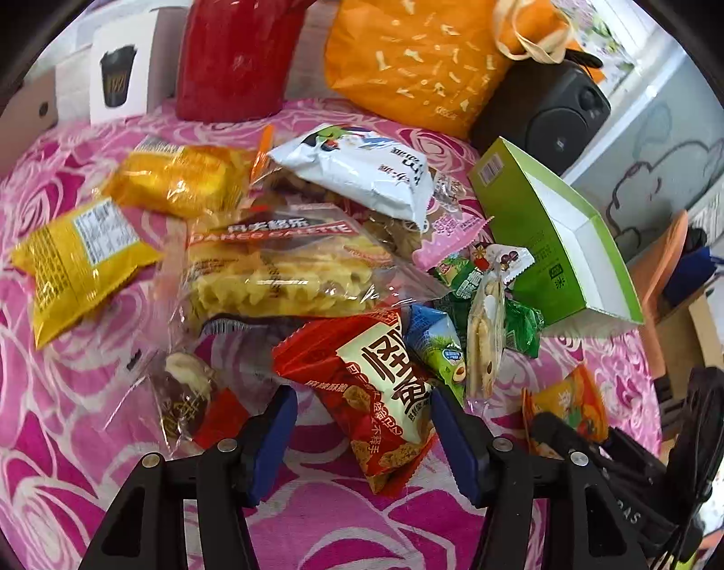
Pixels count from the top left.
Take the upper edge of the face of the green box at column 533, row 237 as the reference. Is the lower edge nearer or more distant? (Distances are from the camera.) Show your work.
Normal (right, down, forward): x=-0.95, y=-0.08, z=-0.31
Result: Nearer.
